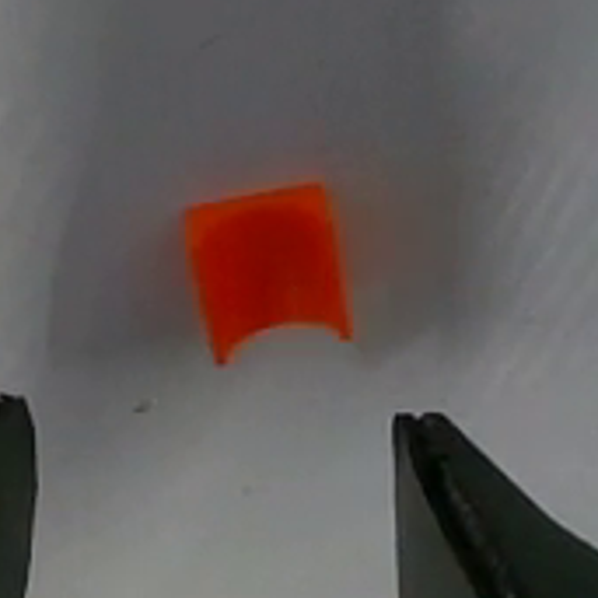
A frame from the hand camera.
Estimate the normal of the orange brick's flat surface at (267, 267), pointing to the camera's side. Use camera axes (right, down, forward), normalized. (0.05, 0.35, -0.94)
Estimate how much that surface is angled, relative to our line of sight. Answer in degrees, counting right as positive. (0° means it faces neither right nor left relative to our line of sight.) 1
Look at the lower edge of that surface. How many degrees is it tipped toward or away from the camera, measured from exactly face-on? Away by 19°.
